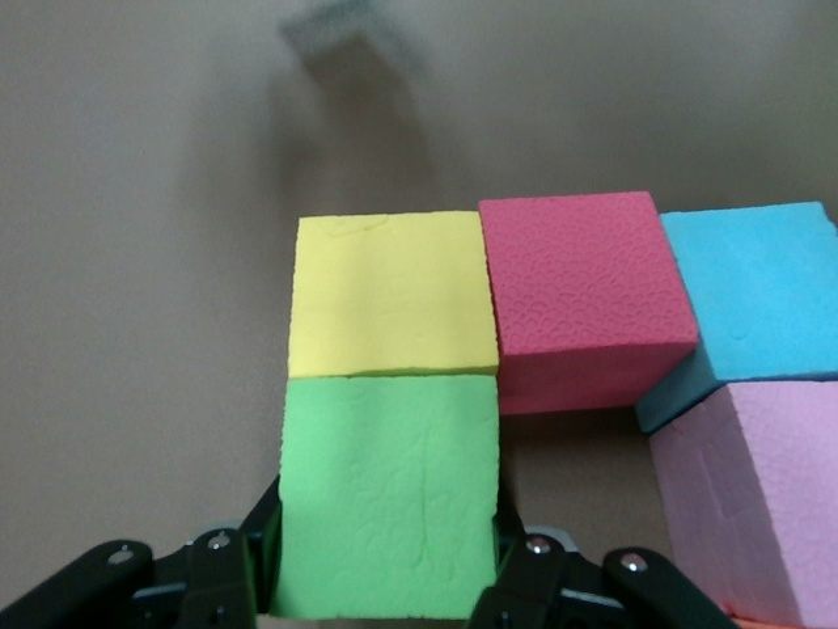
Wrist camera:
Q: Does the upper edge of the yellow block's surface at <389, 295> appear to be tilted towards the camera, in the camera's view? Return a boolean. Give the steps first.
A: Normal (right, down, forward): [-0.01, -0.48, -0.87]
Result: false
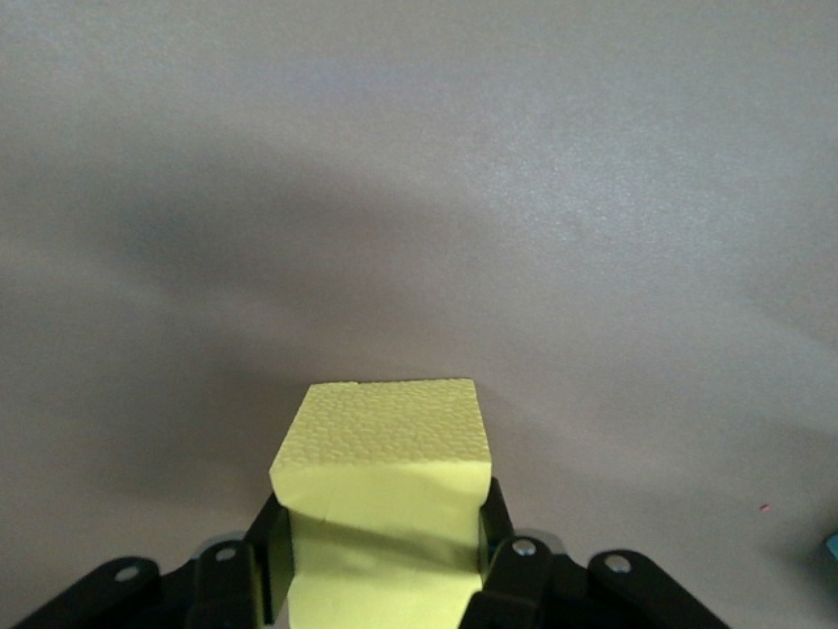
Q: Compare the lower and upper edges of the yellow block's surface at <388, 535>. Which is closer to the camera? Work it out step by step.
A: Normal (right, down, forward): [0.01, 0.21, -0.98]
Result: the upper edge
